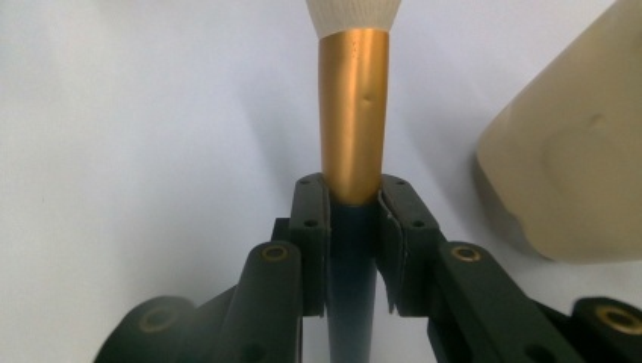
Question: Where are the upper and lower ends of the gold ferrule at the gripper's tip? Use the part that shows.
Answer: (354, 29) and (352, 204)

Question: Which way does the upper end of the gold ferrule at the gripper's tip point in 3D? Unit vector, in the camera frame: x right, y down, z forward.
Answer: [-0.01, -0.96, -0.28]

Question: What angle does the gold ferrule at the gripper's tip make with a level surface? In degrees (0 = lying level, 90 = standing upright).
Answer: 35 deg

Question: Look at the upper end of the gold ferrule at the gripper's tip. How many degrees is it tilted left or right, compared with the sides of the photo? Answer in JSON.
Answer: {"direction": "right", "degrees": 1}

